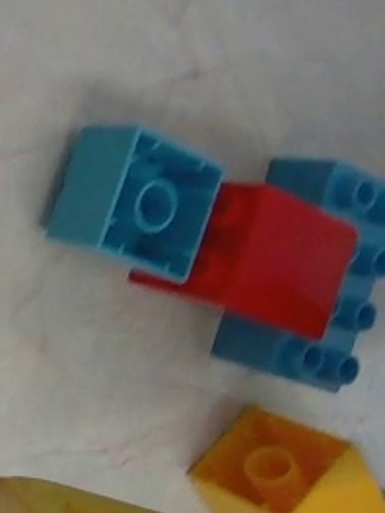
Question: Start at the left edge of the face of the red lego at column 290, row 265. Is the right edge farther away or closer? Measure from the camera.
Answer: farther away

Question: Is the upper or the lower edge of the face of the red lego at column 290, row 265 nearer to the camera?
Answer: upper

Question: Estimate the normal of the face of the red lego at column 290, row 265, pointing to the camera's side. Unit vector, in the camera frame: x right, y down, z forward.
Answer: [0.74, 0.15, -0.65]

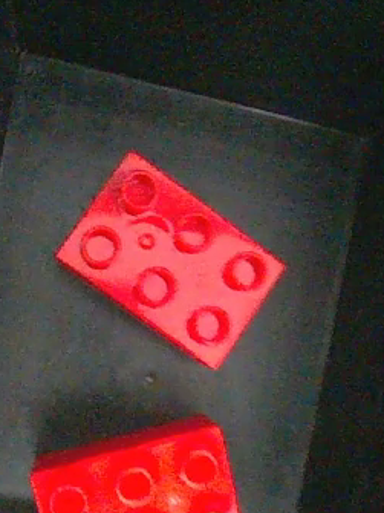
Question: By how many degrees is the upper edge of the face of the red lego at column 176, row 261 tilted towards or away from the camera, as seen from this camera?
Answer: away by 5°

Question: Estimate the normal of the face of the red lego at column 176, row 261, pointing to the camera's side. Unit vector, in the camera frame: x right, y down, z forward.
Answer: [0.14, -0.09, -0.99]

